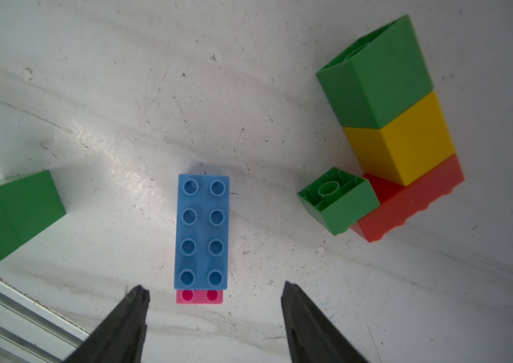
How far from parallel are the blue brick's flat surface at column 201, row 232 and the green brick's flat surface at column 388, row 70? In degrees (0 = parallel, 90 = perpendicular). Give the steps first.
Normal (right, down, forward): (0.31, -0.06, -0.95)
Other normal: (0.25, 0.25, -0.93)
Result: 19°
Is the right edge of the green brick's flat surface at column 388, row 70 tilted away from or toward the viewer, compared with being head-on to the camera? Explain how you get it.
Normal (right, down, forward): (0.25, 0.25, -0.93)
Result: away from the viewer
